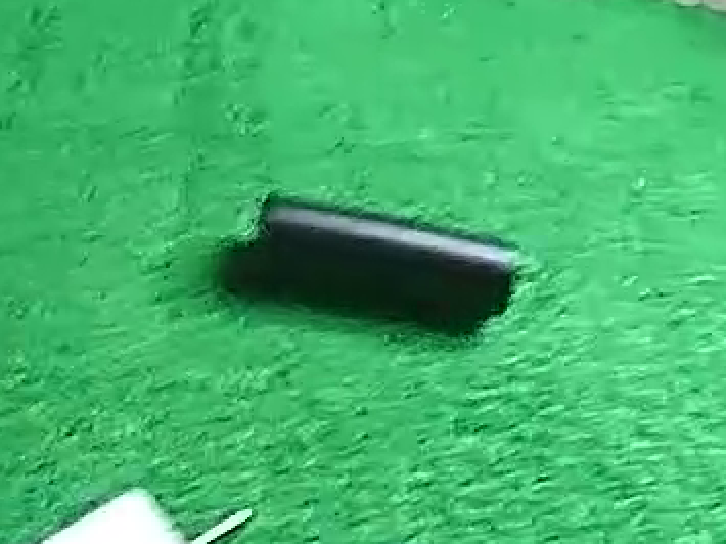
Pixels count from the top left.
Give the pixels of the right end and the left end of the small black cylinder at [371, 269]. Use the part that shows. [519, 297] and [222, 244]
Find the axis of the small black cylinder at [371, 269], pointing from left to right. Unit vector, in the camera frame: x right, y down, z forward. (0.96, 0.18, 0.20)
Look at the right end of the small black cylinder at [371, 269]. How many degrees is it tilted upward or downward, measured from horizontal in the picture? down by 10°
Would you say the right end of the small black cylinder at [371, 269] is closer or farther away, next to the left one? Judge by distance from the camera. farther away
